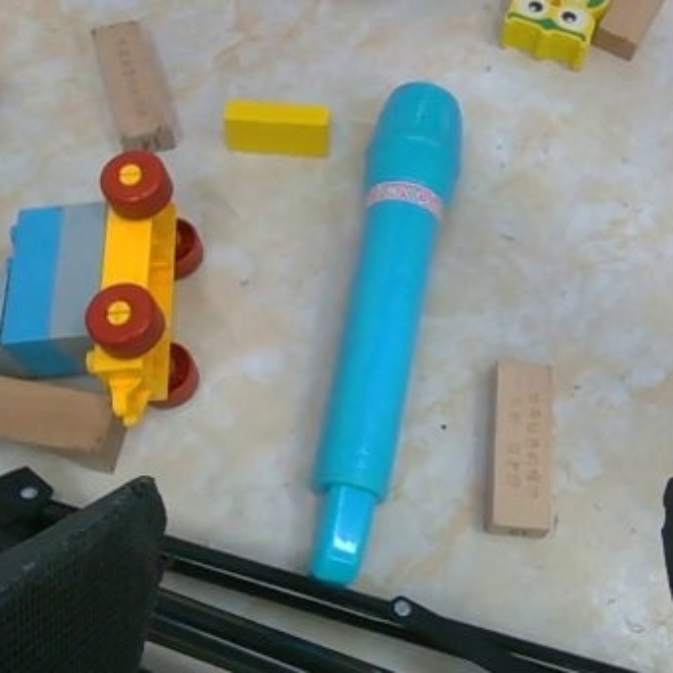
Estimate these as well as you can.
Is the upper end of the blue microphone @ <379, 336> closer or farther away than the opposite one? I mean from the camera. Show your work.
Ends: upper <430, 83>; lower <330, 582>
Axis, lower to upper (right, down, forward): [0.20, -0.89, 0.40]
Result: Farther away.
